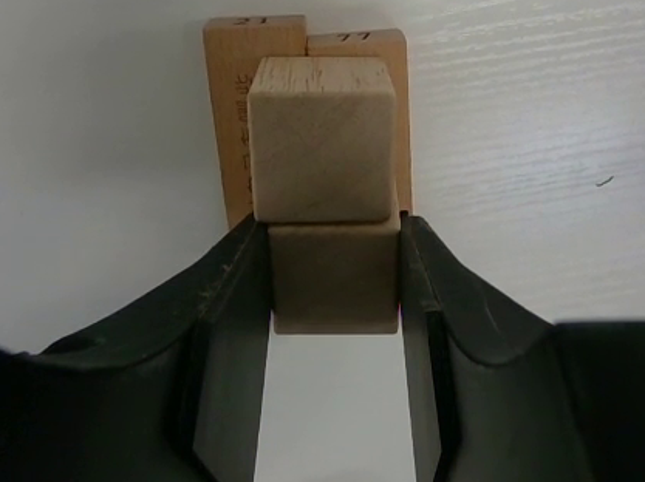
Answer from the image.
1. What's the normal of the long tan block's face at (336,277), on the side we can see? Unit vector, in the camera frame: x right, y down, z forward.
(-0.04, 0.49, -0.87)
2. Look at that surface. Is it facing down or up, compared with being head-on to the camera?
Down.
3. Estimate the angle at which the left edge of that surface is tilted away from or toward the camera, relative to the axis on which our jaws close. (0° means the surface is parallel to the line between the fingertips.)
Toward by 1 degree.
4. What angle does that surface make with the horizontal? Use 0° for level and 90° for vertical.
3 degrees.
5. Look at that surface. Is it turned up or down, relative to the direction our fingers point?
Up.
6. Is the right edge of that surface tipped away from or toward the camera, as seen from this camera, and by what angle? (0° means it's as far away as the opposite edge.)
Toward by 2 degrees.
